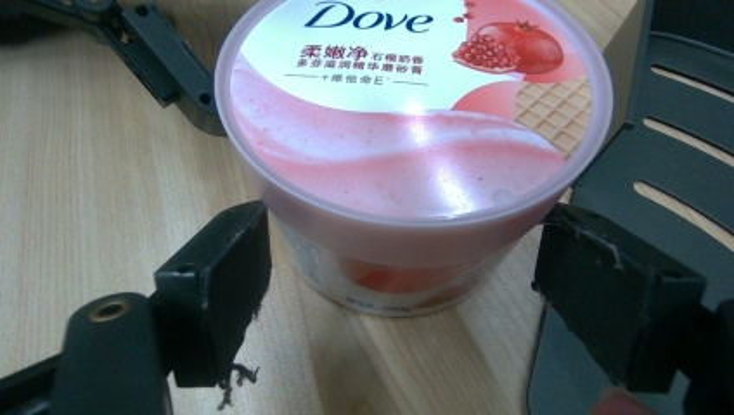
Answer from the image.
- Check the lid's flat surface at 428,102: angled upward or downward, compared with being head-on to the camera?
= Up.
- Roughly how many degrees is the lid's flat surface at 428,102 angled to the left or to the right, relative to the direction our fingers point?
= Left by 2°.
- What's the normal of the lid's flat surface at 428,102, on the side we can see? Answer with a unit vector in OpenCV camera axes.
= [-0.01, -0.46, -0.89]
